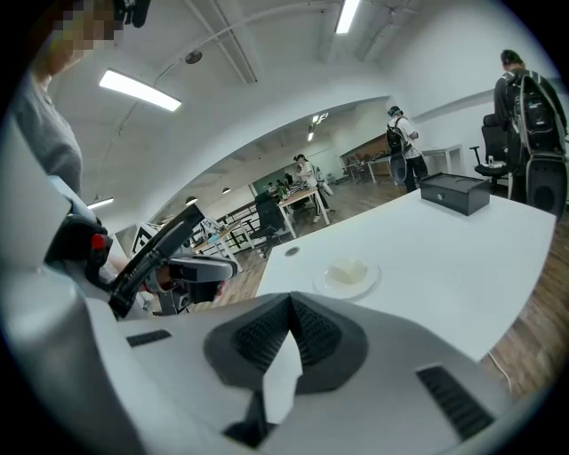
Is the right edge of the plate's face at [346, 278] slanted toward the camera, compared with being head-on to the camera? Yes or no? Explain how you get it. Normal (right, down, forward): [-0.40, -0.87, -0.29]
Result: Yes.
